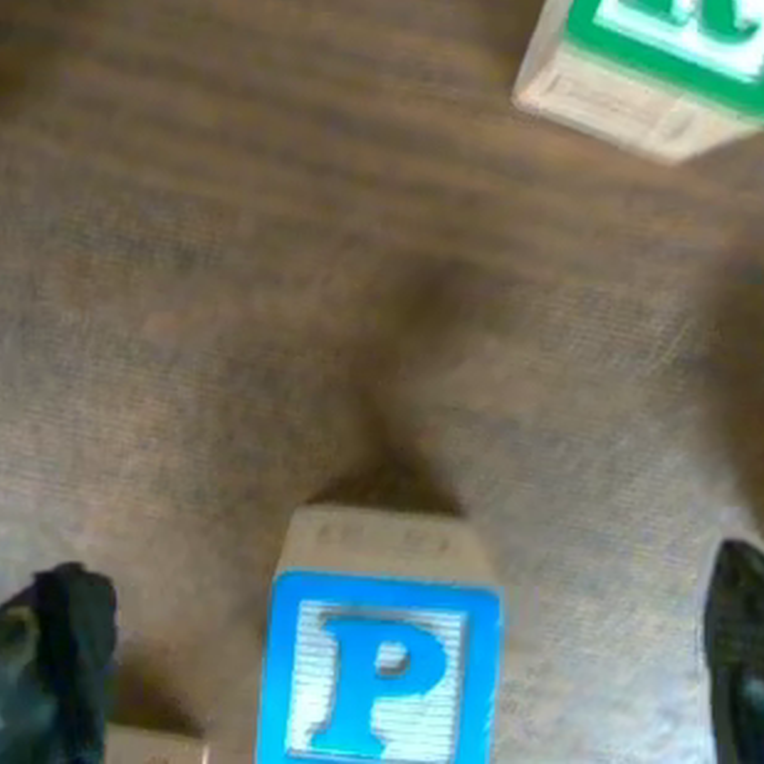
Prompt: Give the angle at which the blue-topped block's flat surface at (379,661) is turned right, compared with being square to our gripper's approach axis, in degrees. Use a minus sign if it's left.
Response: 0

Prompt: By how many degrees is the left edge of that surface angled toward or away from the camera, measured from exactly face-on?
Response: 0°

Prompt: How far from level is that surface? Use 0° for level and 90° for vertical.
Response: 2°

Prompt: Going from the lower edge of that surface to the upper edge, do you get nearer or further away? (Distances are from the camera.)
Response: Nearer

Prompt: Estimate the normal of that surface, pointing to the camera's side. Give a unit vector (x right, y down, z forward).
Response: [0.00, 0.16, -0.99]

